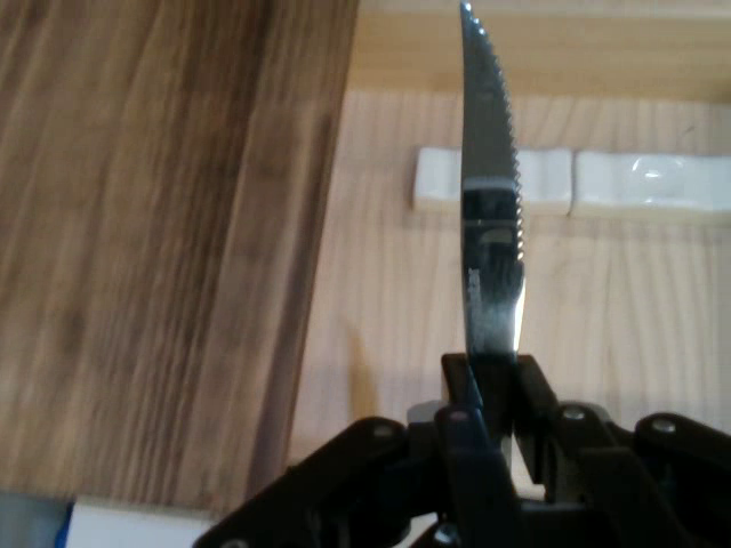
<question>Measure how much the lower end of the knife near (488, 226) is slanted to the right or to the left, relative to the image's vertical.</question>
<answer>to the right by 1°</answer>
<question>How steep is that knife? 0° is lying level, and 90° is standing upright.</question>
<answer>21°</answer>
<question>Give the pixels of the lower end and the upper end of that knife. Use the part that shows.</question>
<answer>(494, 441) and (484, 0)</answer>
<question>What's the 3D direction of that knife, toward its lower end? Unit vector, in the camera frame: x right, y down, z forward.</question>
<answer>(0.03, 1.00, 0.03)</answer>
